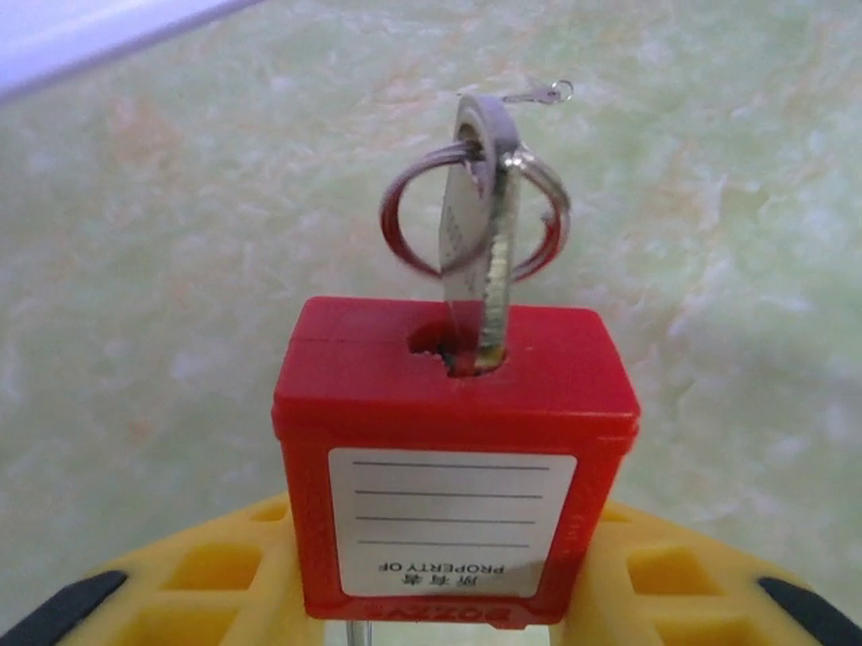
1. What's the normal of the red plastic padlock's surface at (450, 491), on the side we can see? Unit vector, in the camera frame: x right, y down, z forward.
(-0.02, 0.51, -0.86)
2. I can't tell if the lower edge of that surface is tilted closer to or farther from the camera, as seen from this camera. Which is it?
Farther.
